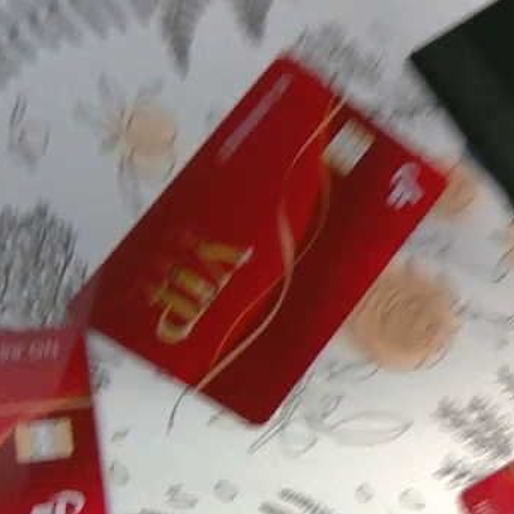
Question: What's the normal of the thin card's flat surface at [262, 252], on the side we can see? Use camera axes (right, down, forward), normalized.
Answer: (-0.20, -0.04, -0.98)

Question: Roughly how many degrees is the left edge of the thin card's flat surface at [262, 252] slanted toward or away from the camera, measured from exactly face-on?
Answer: Away by 11°

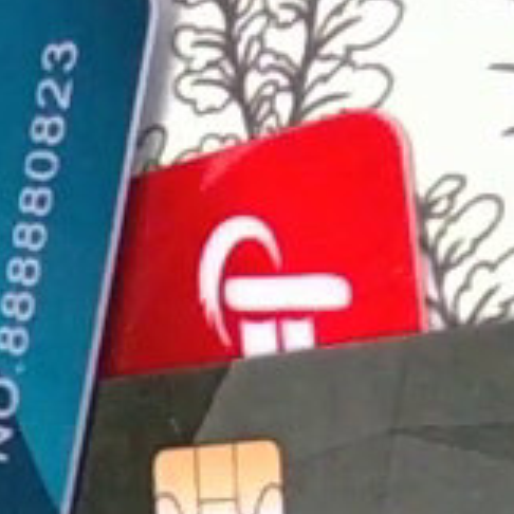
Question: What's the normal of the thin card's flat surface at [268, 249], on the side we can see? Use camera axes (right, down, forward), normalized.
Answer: (-0.44, -0.13, -0.89)

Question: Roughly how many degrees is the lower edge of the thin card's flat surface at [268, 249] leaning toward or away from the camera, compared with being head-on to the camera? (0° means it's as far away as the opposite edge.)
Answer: Toward by 8°

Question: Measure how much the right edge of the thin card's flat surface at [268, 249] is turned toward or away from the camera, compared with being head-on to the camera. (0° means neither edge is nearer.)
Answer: Toward by 26°

